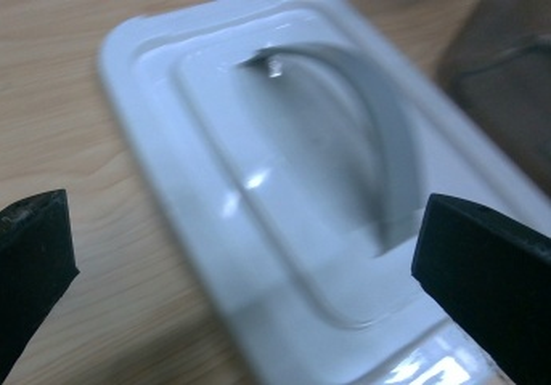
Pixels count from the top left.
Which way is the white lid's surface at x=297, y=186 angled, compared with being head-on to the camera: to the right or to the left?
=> Right.
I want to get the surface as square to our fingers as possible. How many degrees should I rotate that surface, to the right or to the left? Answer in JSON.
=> {"turn": "left", "degrees": 6}
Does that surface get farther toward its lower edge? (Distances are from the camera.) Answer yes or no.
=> No.
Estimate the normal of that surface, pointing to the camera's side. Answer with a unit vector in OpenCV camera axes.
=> [0.24, -0.45, -0.86]
